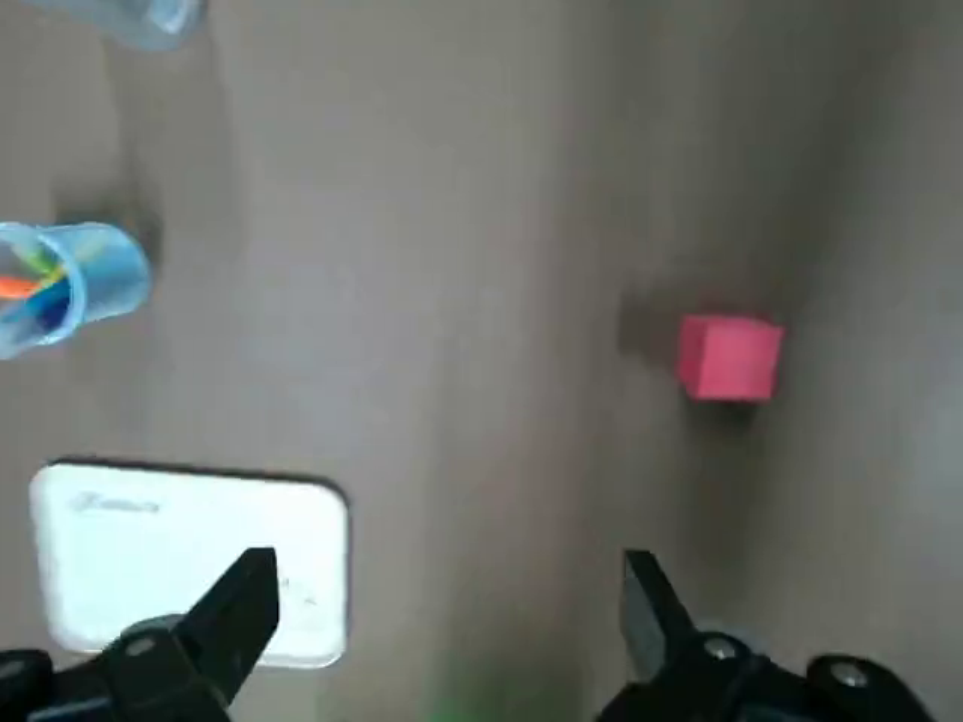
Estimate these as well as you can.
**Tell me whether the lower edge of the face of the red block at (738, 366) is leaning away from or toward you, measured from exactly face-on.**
away from me

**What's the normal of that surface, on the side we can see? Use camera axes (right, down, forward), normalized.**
(0.00, 0.24, -0.97)

